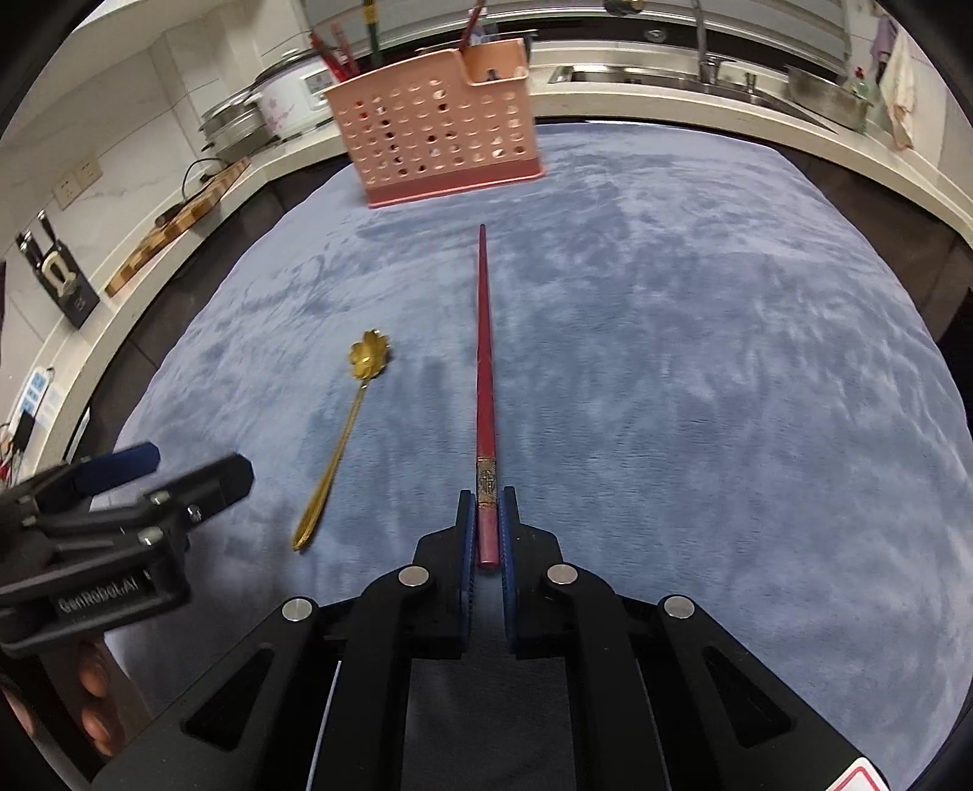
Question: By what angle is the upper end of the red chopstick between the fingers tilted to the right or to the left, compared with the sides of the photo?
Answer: To the left by 1°

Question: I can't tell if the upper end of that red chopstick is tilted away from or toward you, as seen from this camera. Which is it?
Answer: Away from me

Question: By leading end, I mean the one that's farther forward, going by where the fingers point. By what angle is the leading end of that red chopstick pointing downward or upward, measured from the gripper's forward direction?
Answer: Upward by 38°

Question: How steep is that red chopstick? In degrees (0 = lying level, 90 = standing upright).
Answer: 3°

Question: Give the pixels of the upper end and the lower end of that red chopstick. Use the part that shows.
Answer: [482, 225] and [489, 571]

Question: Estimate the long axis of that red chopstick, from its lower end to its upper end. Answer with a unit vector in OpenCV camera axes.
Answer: (-0.02, -0.77, 0.63)

